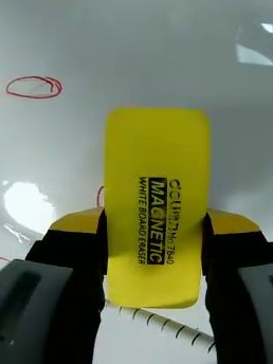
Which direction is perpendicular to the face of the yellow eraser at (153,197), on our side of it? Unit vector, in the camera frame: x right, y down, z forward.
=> x=-0.09, y=0.12, z=-0.99
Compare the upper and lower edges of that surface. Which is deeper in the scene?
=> lower
